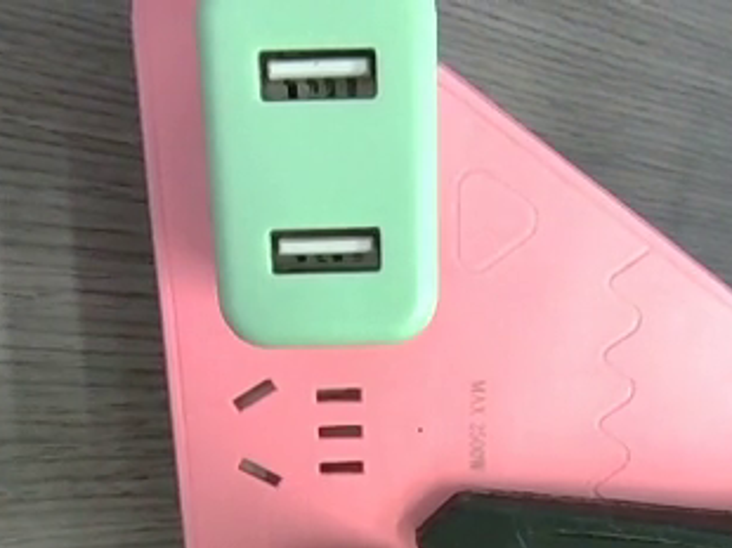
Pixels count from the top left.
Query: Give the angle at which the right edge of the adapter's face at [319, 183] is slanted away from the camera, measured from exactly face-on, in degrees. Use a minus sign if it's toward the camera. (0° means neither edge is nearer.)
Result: 0
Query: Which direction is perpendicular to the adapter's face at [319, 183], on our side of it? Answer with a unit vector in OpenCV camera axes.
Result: [0.04, 0.14, -0.99]
